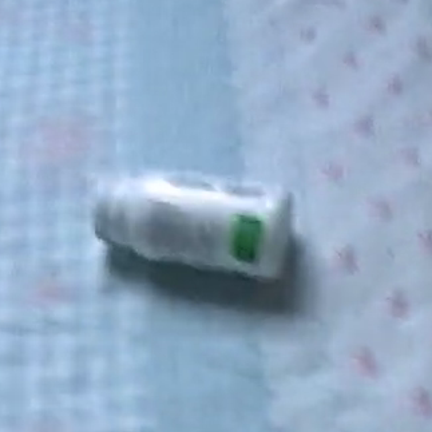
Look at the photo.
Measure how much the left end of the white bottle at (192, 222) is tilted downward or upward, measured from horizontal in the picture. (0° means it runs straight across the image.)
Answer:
up by 9°
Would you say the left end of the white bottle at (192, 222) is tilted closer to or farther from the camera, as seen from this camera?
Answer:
farther
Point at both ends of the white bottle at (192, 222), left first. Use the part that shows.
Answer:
(93, 207) and (291, 239)
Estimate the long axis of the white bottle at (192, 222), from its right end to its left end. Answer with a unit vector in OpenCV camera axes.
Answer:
[-0.95, -0.16, 0.27]
